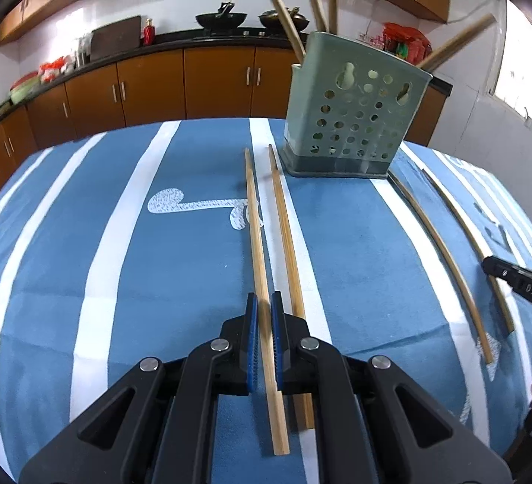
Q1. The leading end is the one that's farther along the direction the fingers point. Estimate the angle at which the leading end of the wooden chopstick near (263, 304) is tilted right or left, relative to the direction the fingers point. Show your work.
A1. Ends: upper (247, 149); lower (281, 455)
Axis, lower to upper (right, down, forward): [-0.11, -0.78, 0.62]
Fingers: [-0.02, -0.26, 0.96]
Result: left by 7 degrees

